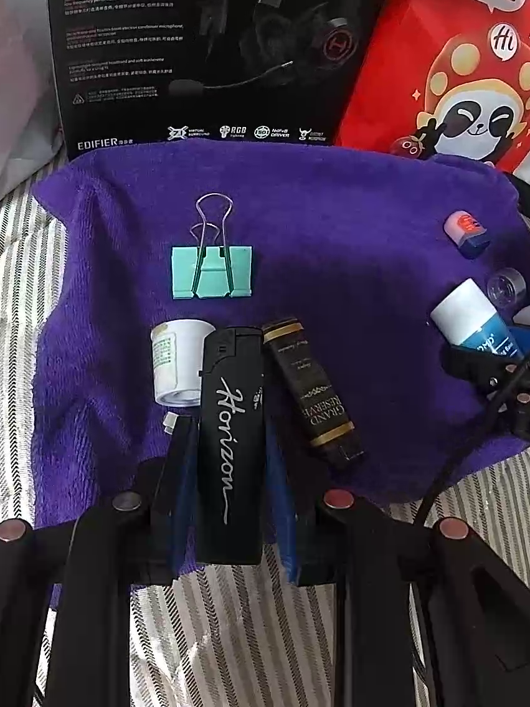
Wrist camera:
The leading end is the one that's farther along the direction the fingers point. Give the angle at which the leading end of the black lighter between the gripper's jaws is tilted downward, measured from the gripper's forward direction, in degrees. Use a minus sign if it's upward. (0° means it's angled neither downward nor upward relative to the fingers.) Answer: -53
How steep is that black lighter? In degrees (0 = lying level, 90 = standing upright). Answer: 4 deg
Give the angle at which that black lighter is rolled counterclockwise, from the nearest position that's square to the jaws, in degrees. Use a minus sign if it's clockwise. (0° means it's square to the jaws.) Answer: -1
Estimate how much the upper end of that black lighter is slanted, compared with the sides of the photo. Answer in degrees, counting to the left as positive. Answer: 0
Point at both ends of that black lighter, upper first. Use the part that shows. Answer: column 230, row 327 and column 228, row 564
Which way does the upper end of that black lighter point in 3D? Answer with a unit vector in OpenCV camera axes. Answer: [-0.02, -0.95, 0.32]
